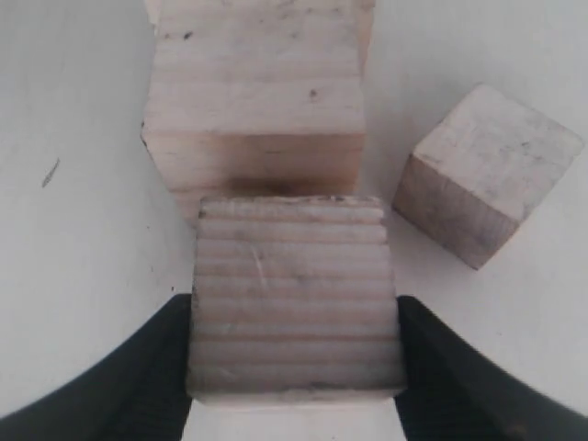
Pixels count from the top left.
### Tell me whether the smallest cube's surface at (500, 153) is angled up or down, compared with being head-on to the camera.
up

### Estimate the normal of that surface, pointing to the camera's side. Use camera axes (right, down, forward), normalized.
x=-0.06, y=-0.45, z=-0.89

